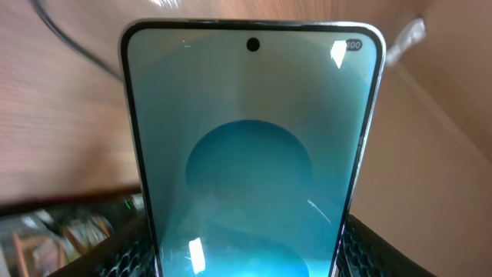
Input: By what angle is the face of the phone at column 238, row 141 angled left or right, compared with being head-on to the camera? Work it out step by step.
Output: Normal (right, down, forward): [0.02, 0.36, -0.93]
Result: 0°.
